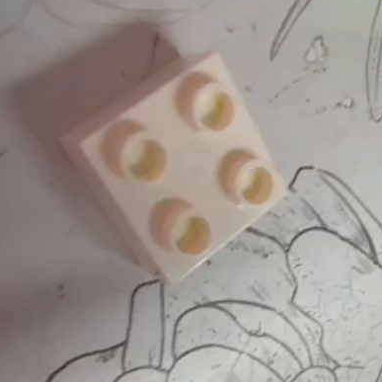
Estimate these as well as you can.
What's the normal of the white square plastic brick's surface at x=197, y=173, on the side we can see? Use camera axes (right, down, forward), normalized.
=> (0.28, 0.08, -0.96)
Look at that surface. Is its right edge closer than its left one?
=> no
